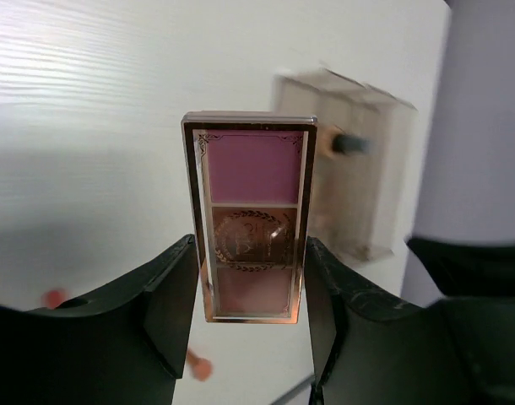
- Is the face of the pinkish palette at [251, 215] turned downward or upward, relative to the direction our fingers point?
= upward
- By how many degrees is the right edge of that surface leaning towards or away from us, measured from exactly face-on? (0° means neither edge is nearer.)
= 1 degree towards us
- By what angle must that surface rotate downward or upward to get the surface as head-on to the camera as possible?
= turn it 32 degrees upward
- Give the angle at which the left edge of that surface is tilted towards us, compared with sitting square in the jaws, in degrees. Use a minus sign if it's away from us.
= 1
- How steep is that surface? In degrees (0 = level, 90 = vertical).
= 45 degrees
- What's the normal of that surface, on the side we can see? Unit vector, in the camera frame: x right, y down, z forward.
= [0.00, 0.49, -0.87]
